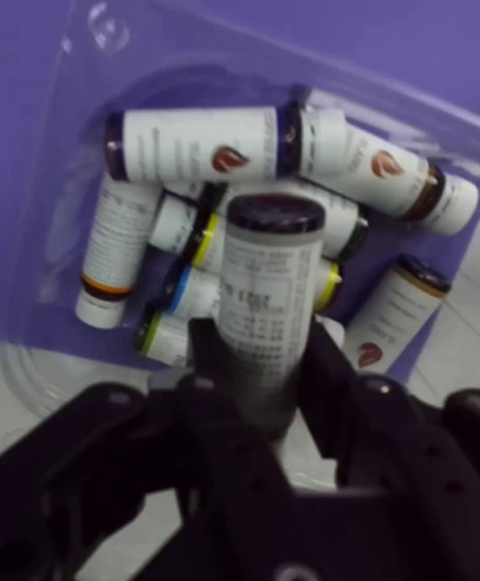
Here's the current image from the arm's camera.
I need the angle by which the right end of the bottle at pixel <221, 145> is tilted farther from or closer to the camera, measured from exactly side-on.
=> Farther from the camera by 4°.
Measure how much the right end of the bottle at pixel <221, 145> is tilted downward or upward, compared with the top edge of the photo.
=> Upward by 2°.
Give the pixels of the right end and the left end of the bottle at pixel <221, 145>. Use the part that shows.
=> <345, 140> and <104, 150>
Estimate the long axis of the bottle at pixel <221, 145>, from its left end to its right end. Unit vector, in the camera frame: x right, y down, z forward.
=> x=1.00, y=-0.03, z=0.09
